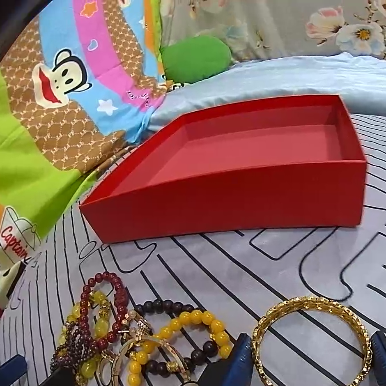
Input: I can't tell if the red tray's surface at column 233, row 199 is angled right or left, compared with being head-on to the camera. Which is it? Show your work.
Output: Normal (right, down, forward): (-0.33, 0.58, -0.74)
Result: left
